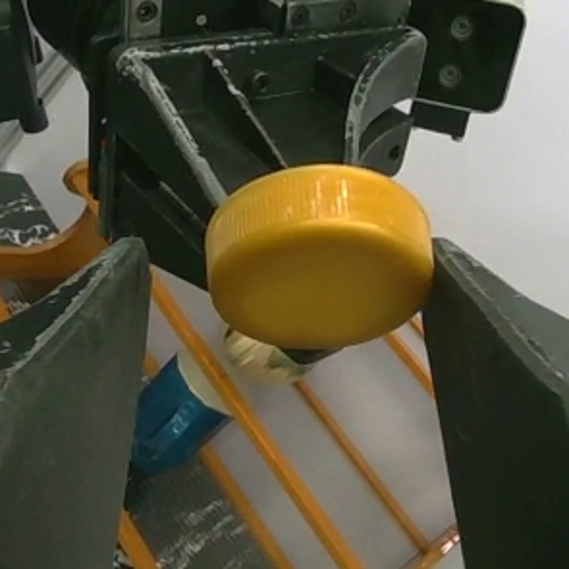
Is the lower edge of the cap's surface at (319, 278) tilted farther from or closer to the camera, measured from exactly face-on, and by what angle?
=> 45 deg farther from the camera
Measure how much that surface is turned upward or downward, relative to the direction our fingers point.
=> 14 deg upward
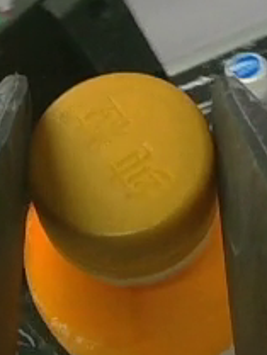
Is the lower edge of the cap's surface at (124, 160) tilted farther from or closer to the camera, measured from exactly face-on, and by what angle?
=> 24 deg closer to the camera
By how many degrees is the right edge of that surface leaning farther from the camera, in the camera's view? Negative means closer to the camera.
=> -7
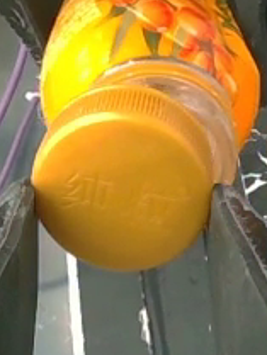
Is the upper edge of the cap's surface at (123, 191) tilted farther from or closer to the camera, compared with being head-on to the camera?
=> closer to the camera
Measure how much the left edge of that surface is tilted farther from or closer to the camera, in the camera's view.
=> 5 deg farther from the camera
